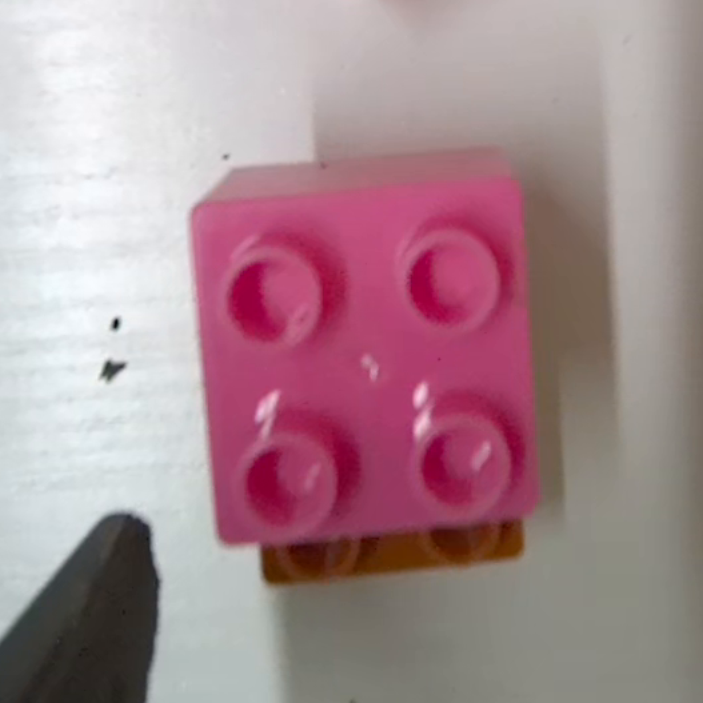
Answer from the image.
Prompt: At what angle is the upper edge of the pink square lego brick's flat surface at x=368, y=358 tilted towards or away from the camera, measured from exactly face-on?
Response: towards by 19 degrees

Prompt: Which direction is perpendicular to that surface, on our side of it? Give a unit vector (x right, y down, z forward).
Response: (0.00, 0.32, -0.95)

